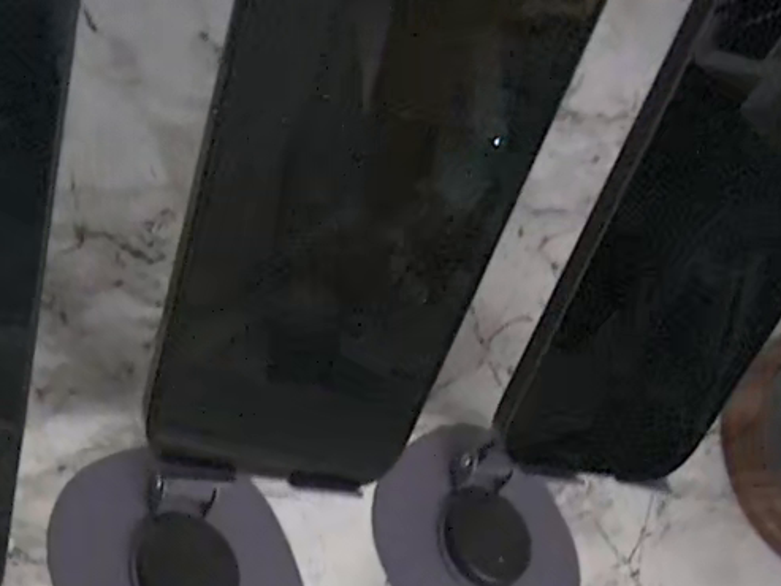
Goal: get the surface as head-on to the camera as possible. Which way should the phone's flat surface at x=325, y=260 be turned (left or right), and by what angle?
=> turn it left by 18°
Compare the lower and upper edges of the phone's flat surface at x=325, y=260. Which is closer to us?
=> upper
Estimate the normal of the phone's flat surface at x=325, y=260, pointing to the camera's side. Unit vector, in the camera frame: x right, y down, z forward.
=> x=0.30, y=0.50, z=-0.81
